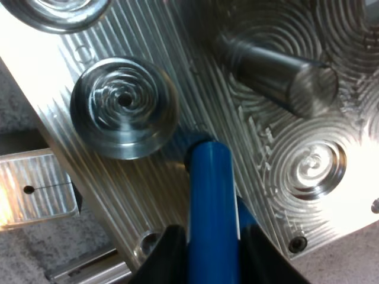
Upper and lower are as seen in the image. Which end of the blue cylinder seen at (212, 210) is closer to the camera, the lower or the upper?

lower

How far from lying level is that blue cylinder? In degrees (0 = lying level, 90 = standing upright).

71 degrees

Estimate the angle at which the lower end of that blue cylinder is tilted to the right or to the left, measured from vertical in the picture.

1 degree right

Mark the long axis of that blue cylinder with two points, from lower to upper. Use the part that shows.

(214, 283) and (211, 142)

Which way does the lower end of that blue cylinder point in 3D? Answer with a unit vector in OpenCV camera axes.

x=-0.04, y=0.58, z=-0.82

